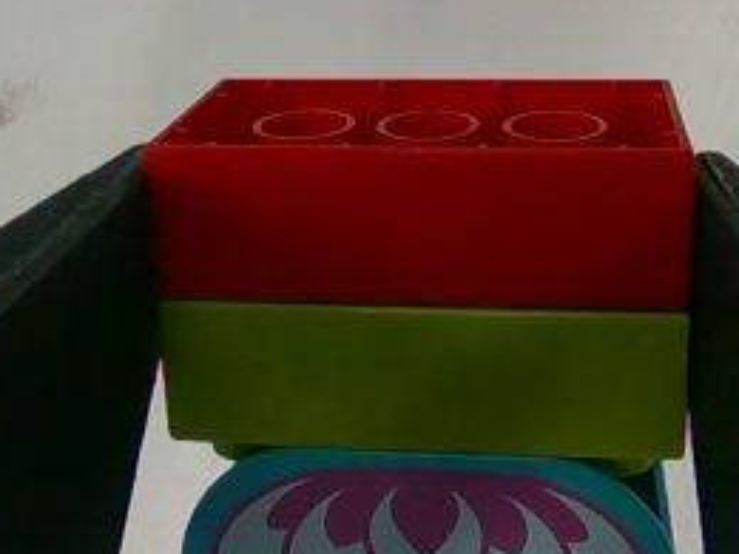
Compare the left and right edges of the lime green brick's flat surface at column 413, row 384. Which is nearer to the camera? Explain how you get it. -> Normal (right, down, forward): [-0.17, 0.41, -0.90]
Result: the right edge
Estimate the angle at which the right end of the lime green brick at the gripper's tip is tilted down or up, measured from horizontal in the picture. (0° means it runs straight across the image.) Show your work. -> Ends: right column 686, row 393; left column 155, row 372
Result: 2° down
